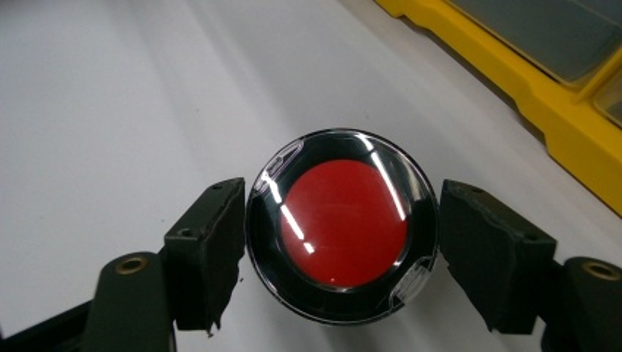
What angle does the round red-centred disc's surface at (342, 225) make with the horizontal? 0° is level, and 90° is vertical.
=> 16 degrees.
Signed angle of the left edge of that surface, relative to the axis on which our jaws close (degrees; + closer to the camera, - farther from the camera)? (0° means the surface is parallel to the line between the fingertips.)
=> -2
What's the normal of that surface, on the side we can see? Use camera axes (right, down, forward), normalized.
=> [-0.03, -0.24, -0.97]
